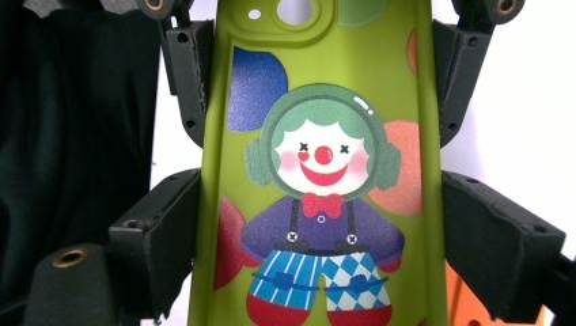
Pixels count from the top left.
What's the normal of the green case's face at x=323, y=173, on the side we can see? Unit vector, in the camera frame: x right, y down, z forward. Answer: [0.00, -0.14, -0.99]
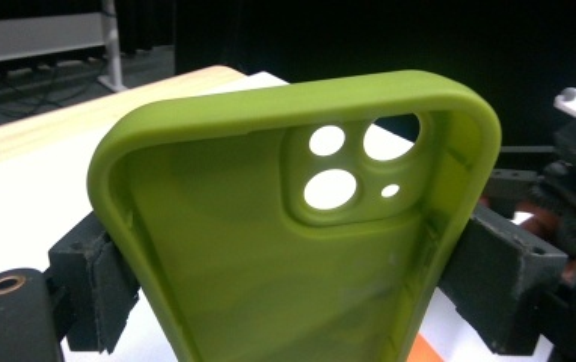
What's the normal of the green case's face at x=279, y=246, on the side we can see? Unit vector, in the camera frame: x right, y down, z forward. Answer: [0.19, 0.53, -0.82]
